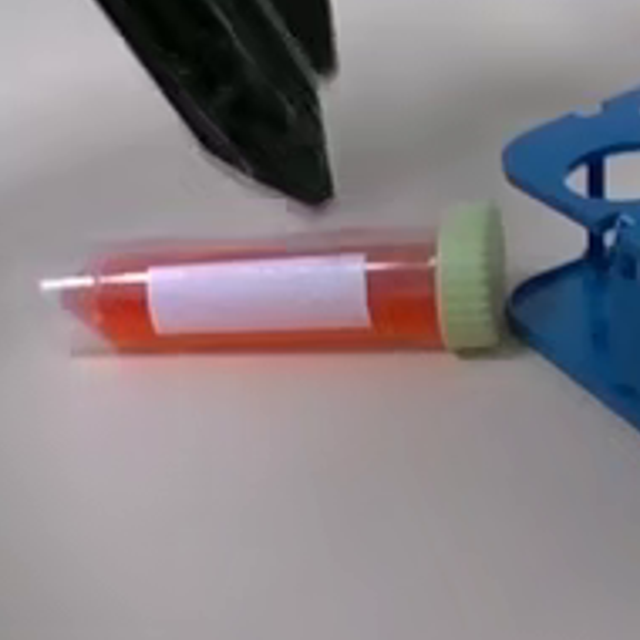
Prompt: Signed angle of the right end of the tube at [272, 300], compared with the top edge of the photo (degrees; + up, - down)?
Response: 2

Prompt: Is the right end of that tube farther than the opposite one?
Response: no

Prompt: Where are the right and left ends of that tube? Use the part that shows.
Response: [506, 293] and [43, 307]

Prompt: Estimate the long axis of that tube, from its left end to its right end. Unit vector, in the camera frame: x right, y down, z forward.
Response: (0.98, -0.02, -0.22)

